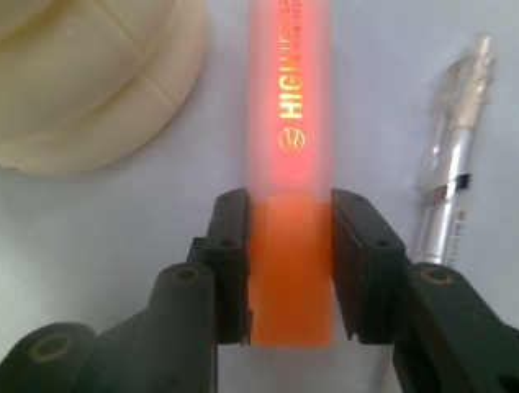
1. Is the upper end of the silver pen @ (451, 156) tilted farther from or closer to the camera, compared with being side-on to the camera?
farther
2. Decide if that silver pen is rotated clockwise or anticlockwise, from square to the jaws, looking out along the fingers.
clockwise
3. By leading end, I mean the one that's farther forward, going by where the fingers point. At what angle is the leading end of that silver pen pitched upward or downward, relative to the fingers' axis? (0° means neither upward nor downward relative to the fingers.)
up by 63°
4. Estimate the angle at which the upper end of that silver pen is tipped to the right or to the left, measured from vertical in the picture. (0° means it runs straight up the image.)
right by 11°
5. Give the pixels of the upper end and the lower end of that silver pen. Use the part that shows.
(473, 37) and (430, 264)
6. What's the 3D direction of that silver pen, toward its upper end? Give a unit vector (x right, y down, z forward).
x=0.26, y=-0.95, z=0.15
